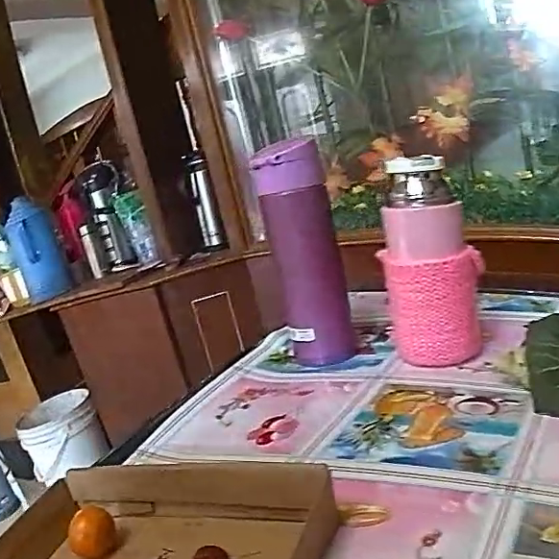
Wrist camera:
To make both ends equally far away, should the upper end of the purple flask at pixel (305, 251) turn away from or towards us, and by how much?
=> turn it away from us by 9°
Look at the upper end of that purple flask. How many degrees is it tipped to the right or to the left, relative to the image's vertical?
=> left by 13°
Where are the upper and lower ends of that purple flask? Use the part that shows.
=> (278, 141) and (331, 363)
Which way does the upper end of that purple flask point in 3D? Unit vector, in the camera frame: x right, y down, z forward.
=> [-0.24, -0.95, -0.19]
